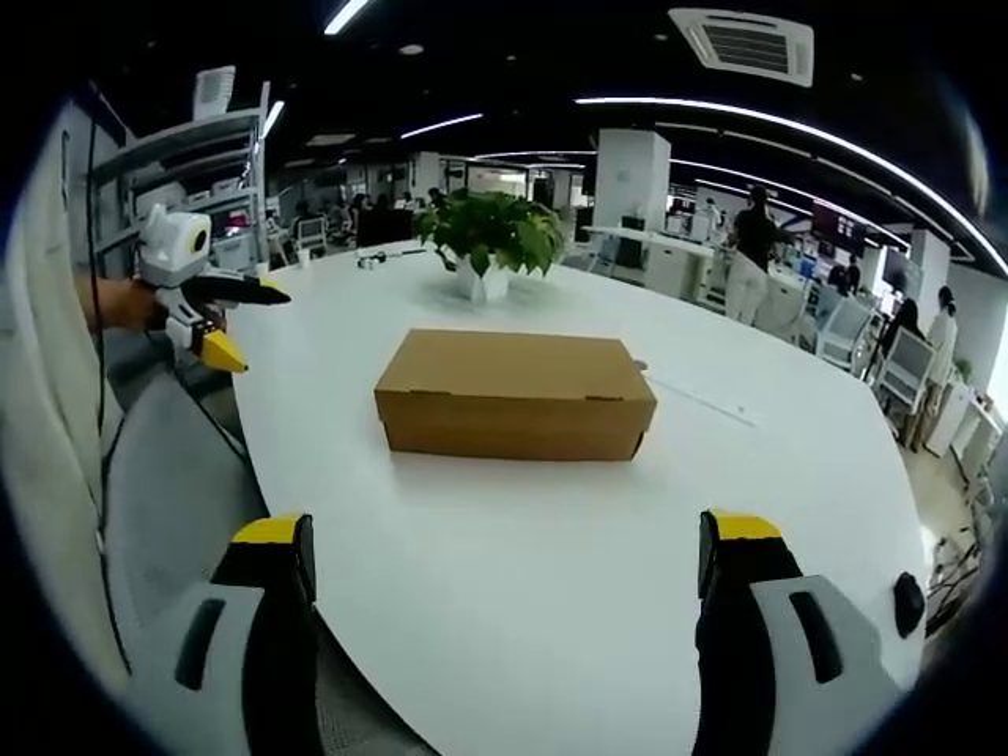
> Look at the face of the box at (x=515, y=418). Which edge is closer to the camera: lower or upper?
the upper edge
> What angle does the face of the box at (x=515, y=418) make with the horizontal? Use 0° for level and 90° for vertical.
87 degrees
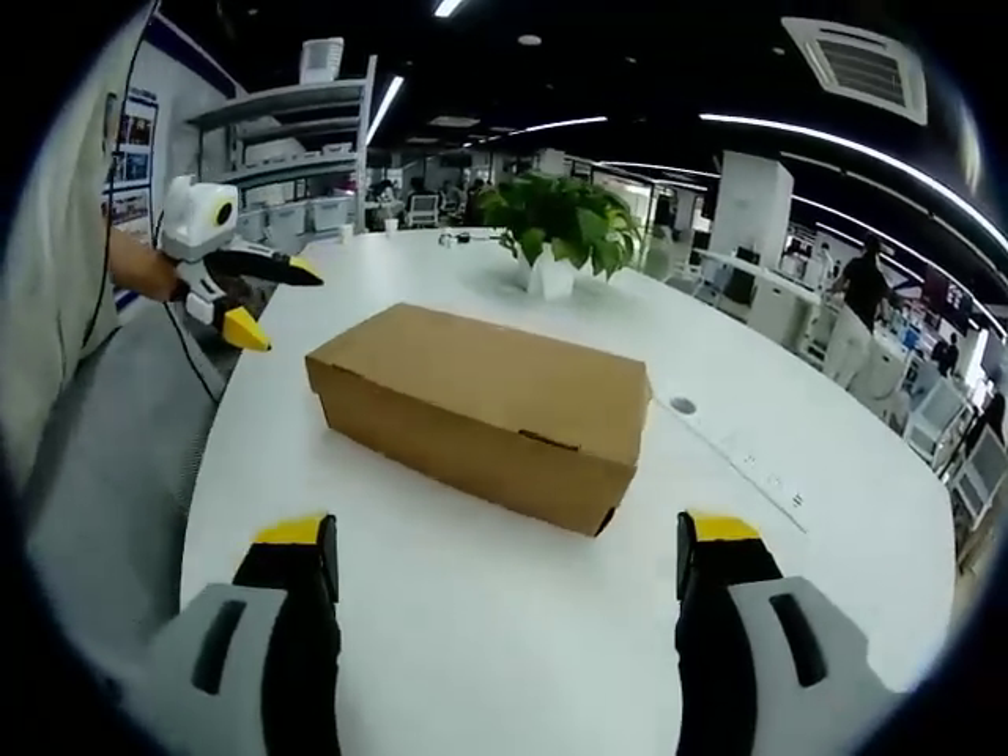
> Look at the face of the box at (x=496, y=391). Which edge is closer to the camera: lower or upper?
the lower edge
